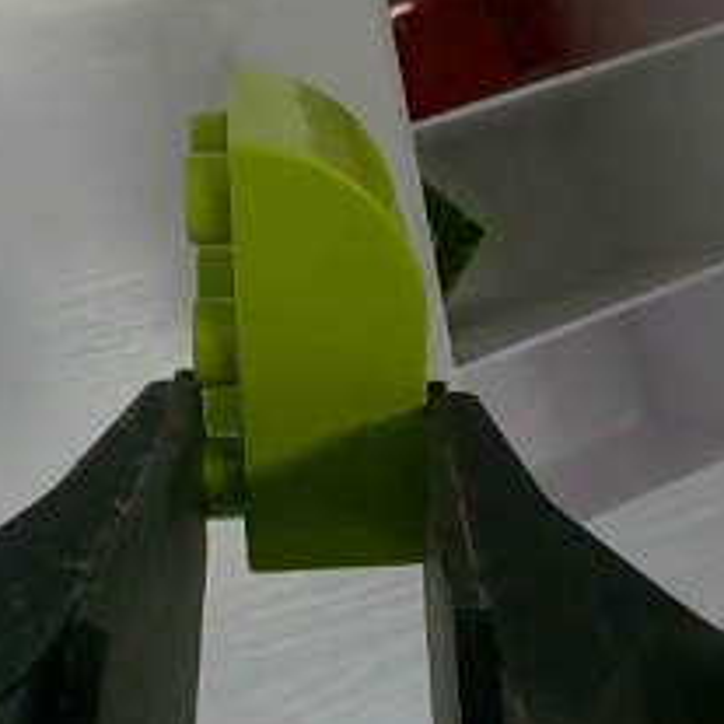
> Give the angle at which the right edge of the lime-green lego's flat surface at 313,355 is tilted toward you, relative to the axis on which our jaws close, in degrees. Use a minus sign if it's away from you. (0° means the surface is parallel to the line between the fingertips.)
-4
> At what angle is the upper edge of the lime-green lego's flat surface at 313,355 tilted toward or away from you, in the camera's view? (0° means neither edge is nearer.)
toward me by 21°
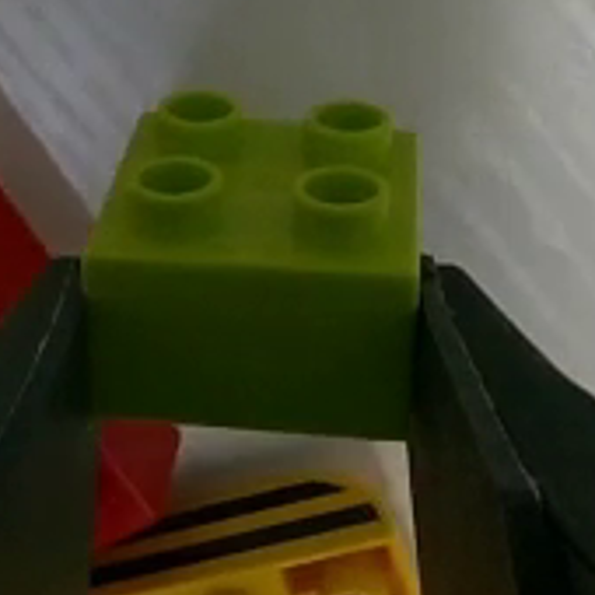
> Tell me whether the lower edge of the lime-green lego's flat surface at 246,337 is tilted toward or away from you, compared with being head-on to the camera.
away from me
